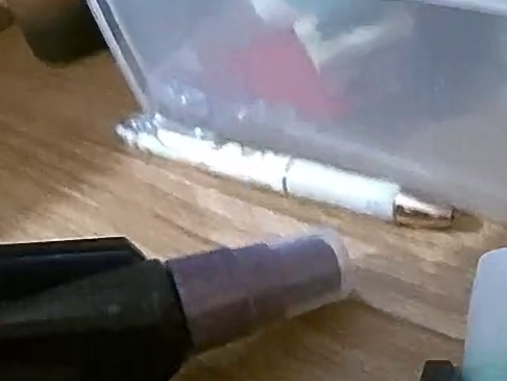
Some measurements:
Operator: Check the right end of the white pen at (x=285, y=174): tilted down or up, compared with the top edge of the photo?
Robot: Down
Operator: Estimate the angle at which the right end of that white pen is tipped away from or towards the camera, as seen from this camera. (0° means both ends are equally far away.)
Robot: Towards by 41 degrees
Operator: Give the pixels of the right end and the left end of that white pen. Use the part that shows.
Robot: (x=454, y=222) and (x=118, y=126)
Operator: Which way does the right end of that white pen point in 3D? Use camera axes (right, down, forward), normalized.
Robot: [0.74, 0.23, -0.64]
